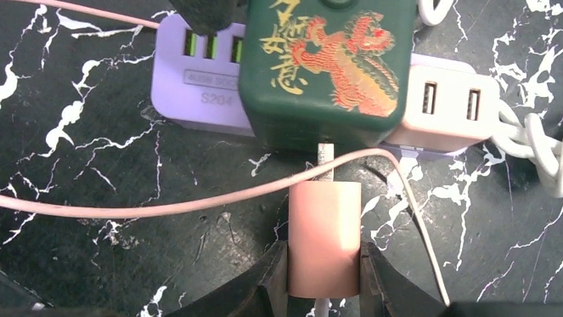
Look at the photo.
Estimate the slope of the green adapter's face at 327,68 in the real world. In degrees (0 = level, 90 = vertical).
5 degrees
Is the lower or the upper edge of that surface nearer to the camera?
lower
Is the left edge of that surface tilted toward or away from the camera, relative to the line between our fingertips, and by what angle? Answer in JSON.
{"direction": "toward", "degrees": 5}
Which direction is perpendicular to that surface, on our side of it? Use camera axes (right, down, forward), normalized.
(-0.07, -0.15, -0.99)
